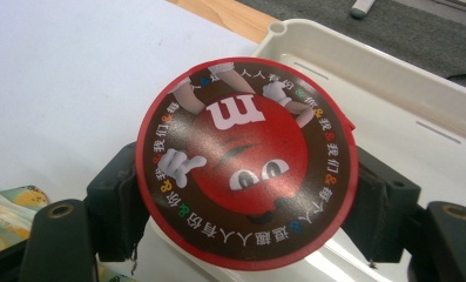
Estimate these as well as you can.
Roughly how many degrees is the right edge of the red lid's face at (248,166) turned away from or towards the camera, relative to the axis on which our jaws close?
1° towards
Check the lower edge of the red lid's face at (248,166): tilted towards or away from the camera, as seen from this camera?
towards
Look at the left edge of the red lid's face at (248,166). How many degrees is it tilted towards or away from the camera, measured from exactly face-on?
6° towards
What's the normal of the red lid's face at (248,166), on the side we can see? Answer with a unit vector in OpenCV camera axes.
(0.05, -0.31, -0.95)
